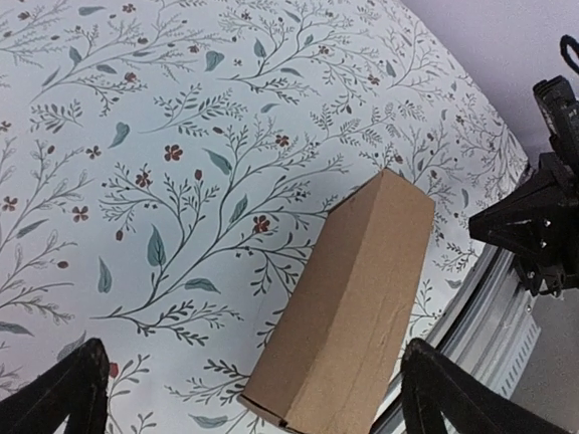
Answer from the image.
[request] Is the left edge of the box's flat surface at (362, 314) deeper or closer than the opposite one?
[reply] closer
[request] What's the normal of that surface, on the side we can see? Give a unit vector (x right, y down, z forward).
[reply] [0.35, -0.33, -0.87]
